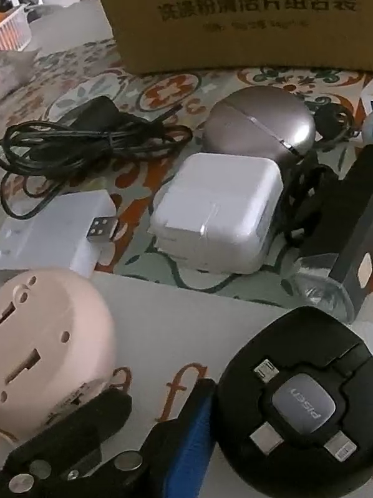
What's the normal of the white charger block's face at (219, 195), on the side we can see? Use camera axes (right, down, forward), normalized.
x=-0.28, y=-0.56, z=-0.78
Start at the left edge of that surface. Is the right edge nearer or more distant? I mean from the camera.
nearer
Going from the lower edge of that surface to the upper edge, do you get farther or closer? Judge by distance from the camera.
farther
